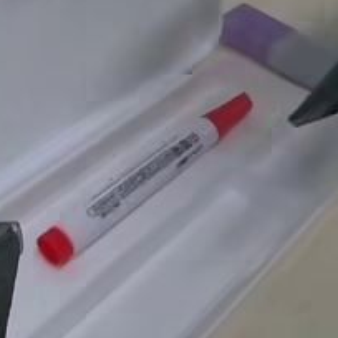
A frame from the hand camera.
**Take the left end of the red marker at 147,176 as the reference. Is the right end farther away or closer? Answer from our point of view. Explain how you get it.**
Ends: right 250,98; left 43,256
Axis, left to right (right, down, forward): x=0.66, y=-0.51, z=0.55
Result: Farther away.

